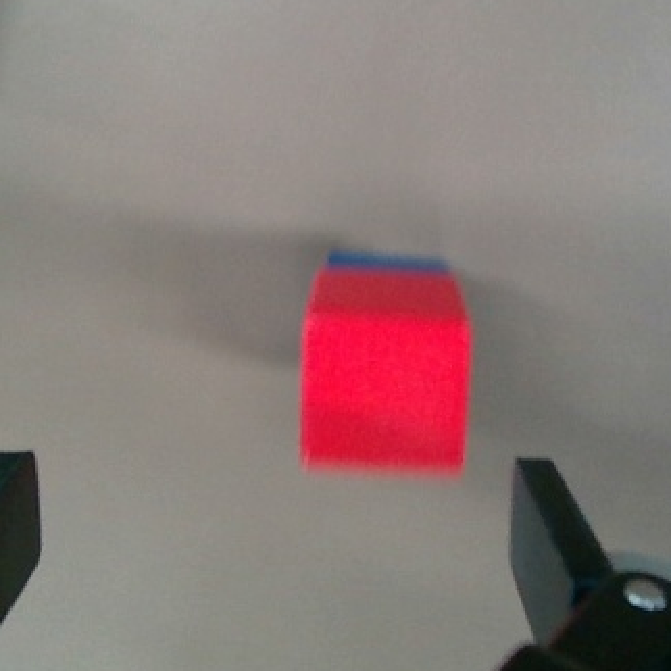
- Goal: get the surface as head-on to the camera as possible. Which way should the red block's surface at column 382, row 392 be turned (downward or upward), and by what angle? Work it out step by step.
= Normal (right, down, forward): (-0.03, 0.31, -0.95)
Result: Turn it up by 22 degrees
